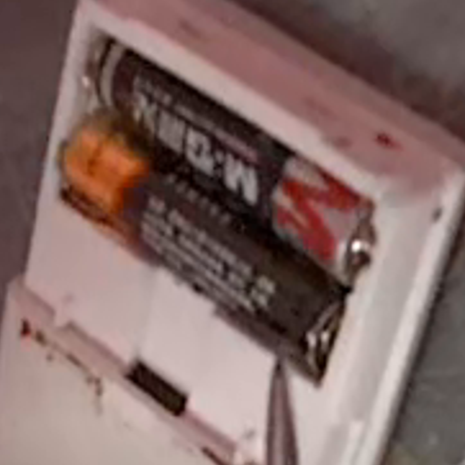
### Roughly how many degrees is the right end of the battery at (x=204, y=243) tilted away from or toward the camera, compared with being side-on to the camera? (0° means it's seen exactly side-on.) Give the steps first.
Ends: right (x=342, y=341); left (x=63, y=142)
Axis, left to right (right, down, forward): [0.75, 0.48, -0.46]
Result: 28° toward

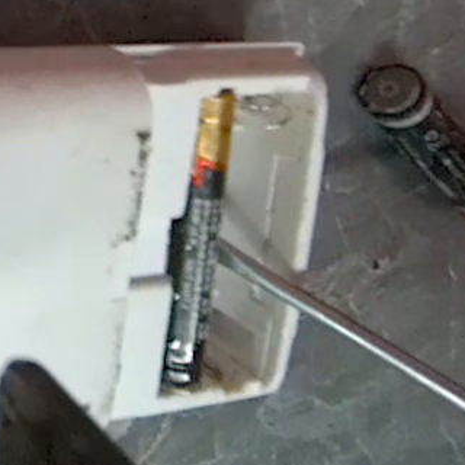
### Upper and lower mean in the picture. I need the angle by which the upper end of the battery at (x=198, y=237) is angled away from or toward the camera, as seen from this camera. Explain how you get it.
Ends: upper (x=219, y=88); lower (x=177, y=394)
Axis, lower to upper (right, down, forward): [0.20, -0.94, -0.26]
Result: 16° toward

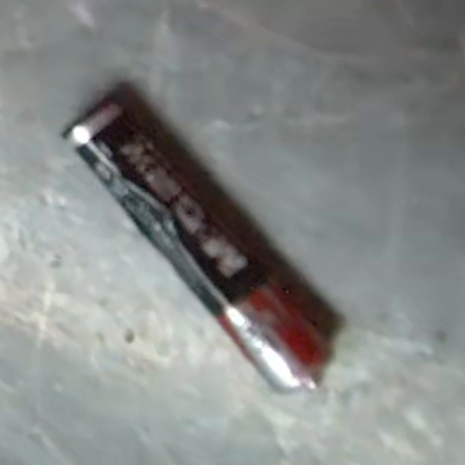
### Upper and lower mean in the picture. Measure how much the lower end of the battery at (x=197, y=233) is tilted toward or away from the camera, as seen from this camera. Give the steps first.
Ends: lower (x=324, y=379); upper (x=91, y=109)
Axis, upper to lower (right, down, forward): [0.63, 0.77, 0.11]
Result: 6° away

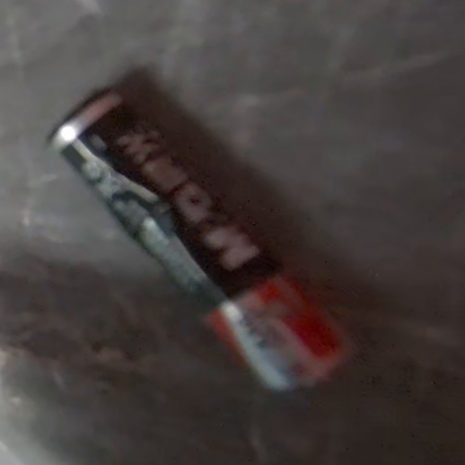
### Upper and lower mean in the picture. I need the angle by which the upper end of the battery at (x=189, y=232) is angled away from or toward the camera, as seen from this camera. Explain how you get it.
Ends: upper (x=77, y=108); lower (x=322, y=380)
Axis, lower to upper (right, down, forward): [-0.60, -0.80, -0.04]
Result: 1° toward

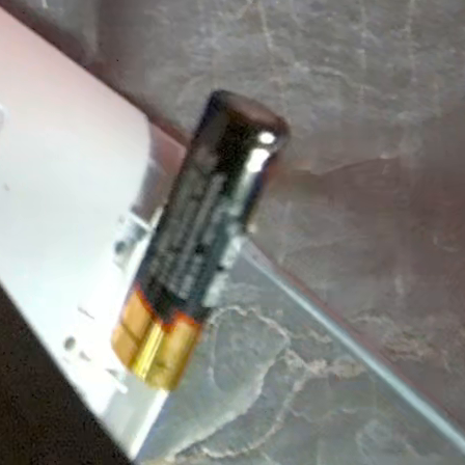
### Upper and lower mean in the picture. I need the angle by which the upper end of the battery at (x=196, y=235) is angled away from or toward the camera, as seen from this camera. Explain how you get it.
Ends: upper (x=246, y=97); lower (x=143, y=382)
Axis, lower to upper (right, down, forward): [0.41, -0.89, -0.17]
Result: 11° toward

